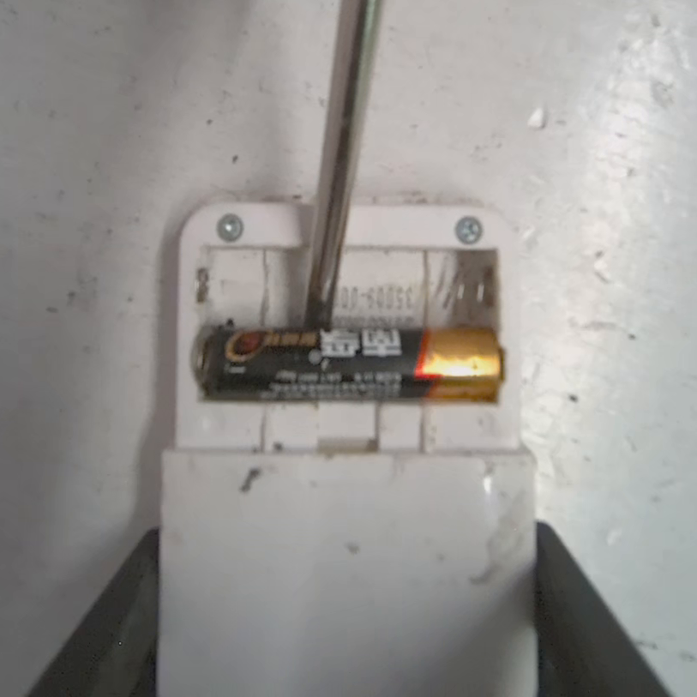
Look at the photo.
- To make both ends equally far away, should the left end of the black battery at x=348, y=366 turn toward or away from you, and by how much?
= Turn it away from me by 2 deg.
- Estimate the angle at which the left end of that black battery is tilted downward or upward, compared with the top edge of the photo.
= 0 deg.
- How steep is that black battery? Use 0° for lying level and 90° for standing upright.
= 0 deg.
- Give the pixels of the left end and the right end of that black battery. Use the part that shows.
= x=196, y=365 and x=503, y=368
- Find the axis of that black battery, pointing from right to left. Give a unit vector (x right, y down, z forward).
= x=-1.00, y=0.01, z=-0.04
